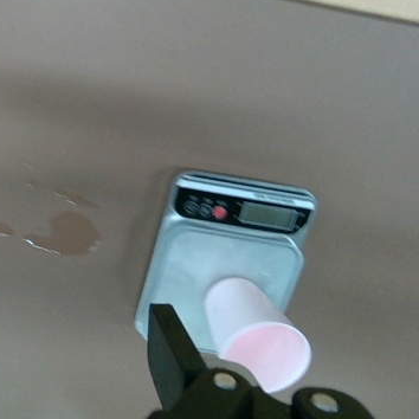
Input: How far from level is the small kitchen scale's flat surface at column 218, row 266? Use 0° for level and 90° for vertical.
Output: 1 deg
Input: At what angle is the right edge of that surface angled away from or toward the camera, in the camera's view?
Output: 19 deg away from the camera
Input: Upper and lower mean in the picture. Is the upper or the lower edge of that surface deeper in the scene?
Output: the lower edge
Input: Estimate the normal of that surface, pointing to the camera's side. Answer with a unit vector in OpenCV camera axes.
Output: x=0.28, y=0.42, z=-0.86
